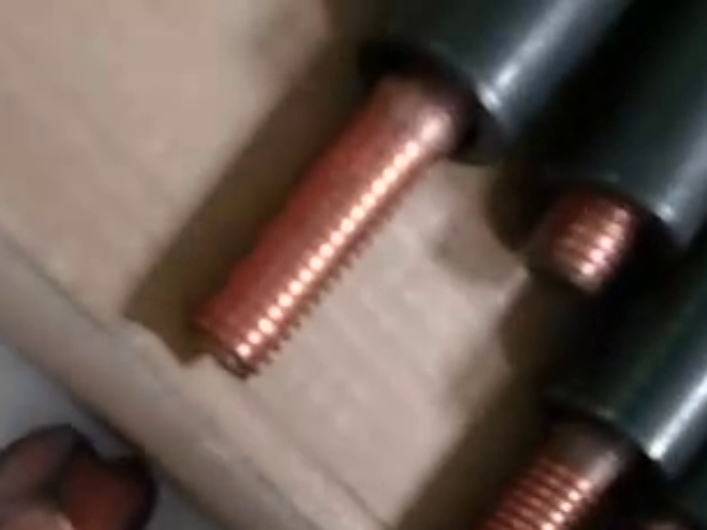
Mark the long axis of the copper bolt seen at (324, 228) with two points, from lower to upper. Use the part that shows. (216, 358) and (446, 83)
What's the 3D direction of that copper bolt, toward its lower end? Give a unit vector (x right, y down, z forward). (-0.62, 0.73, -0.30)
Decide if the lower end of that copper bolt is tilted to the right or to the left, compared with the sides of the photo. left
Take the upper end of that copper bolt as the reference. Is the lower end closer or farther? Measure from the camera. closer
